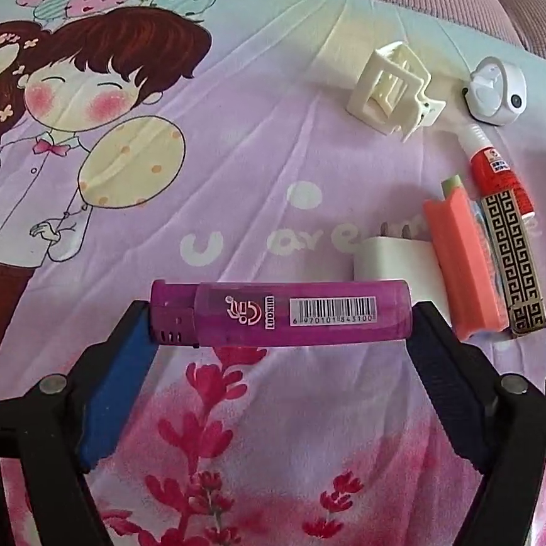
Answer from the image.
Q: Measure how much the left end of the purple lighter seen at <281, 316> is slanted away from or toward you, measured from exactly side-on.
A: 3 degrees toward
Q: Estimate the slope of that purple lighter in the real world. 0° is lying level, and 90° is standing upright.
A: 3 degrees
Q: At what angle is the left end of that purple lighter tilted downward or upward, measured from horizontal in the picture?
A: 1 degree down
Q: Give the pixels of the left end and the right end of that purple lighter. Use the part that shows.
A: <150, 314> and <411, 309>
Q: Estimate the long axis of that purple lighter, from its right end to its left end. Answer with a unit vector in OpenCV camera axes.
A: [-1.00, 0.01, -0.02]
